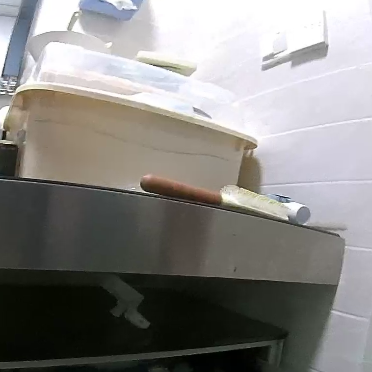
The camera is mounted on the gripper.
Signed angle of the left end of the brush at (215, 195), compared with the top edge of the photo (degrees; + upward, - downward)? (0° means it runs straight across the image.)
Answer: 10
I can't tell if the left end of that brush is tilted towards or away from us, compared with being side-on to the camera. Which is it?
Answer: Towards.
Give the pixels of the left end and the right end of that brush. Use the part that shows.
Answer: (140, 184) and (289, 211)
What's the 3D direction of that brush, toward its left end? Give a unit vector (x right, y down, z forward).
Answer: x=-0.87, y=-0.15, z=-0.47
